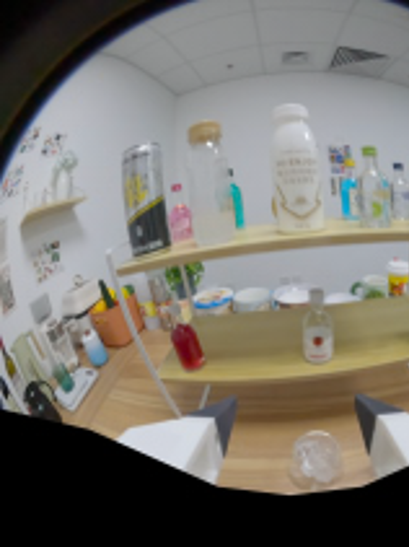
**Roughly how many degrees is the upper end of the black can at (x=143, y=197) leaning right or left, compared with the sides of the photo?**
left by 6°

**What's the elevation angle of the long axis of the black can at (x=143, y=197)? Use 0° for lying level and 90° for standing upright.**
89°

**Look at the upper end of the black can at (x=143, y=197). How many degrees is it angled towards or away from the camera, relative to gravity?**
towards by 1°

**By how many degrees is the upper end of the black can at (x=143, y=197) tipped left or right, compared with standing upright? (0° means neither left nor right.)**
0°

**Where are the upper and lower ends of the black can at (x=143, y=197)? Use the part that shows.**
(x=141, y=144) and (x=152, y=251)

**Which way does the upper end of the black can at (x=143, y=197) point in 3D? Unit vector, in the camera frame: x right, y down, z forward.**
(-0.21, -0.94, -0.26)

